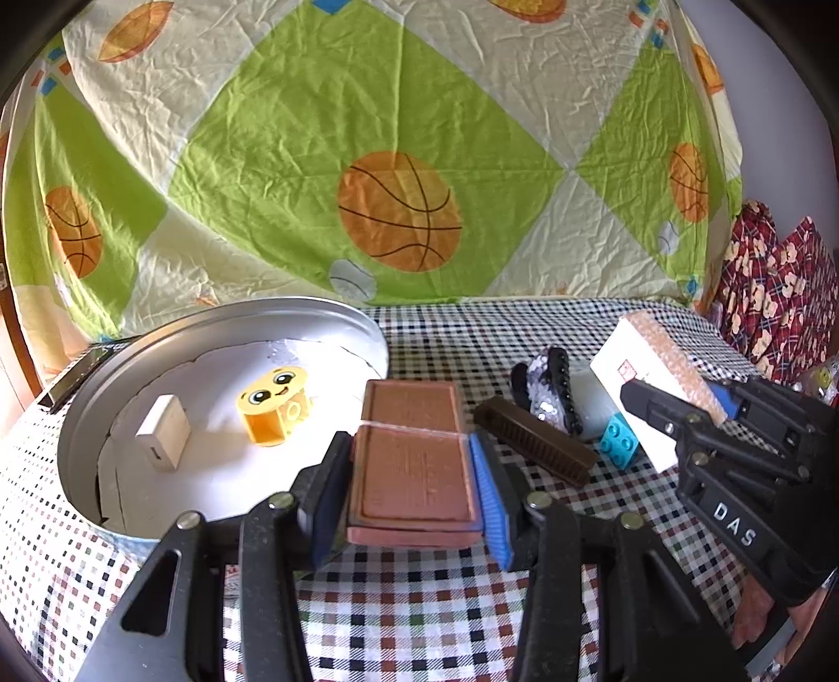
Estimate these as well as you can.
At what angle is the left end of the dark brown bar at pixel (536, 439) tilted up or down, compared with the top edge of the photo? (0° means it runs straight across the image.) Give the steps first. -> Ends: left (479, 403); right (592, 474)
Result: Up by 32 degrees.
